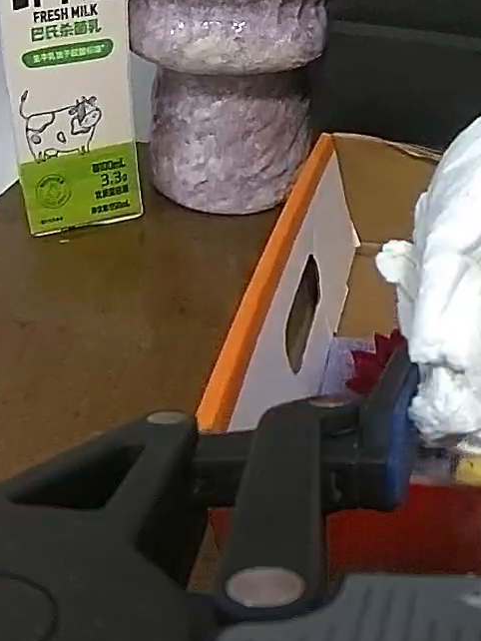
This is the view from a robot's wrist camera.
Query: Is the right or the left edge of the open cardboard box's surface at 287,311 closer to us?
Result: the left edge
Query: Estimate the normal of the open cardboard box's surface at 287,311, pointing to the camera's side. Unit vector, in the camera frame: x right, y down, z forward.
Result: (0.93, -0.07, -0.36)
